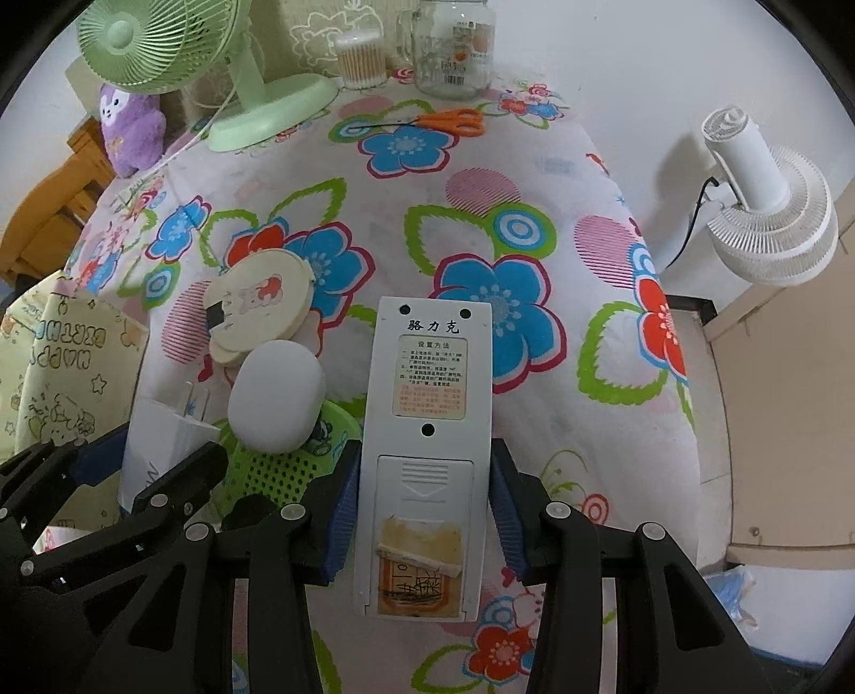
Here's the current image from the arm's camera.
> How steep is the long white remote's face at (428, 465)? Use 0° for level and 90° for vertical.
2 deg.
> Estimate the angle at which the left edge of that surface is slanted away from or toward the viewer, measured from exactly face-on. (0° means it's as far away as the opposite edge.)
0 deg.
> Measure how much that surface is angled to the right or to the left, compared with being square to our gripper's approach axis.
1 deg to the left.
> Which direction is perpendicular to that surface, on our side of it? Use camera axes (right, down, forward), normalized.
[-0.01, -0.37, -0.93]
